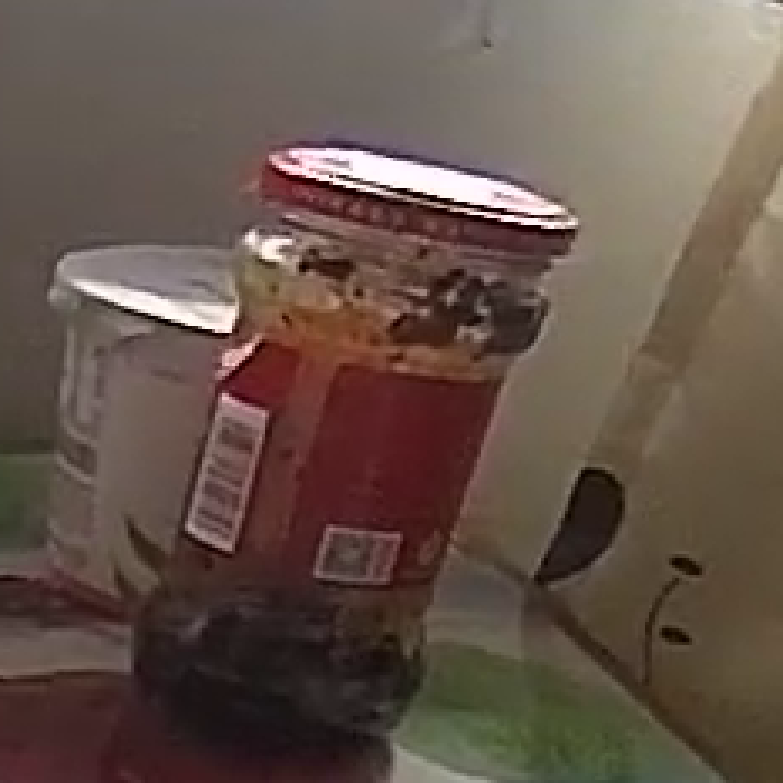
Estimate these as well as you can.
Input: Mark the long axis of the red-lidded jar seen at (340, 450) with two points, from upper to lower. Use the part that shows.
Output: (438, 162) and (253, 745)
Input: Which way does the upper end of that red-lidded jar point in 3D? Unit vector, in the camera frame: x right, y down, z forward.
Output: x=0.26, y=-0.94, z=-0.20
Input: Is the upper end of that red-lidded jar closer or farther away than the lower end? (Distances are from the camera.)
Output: closer
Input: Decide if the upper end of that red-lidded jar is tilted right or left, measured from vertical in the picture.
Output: right
